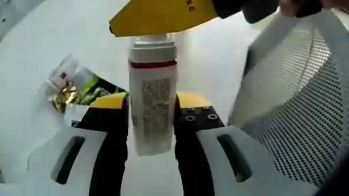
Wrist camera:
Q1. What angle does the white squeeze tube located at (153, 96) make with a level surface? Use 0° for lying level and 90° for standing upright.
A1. 55 deg

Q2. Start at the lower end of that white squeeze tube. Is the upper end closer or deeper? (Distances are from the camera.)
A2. closer

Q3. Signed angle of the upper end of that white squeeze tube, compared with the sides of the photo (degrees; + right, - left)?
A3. -1

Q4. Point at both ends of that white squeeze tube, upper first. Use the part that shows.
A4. (151, 34) and (153, 156)

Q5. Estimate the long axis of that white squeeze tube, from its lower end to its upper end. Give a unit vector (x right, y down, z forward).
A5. (0.03, -0.85, -0.53)

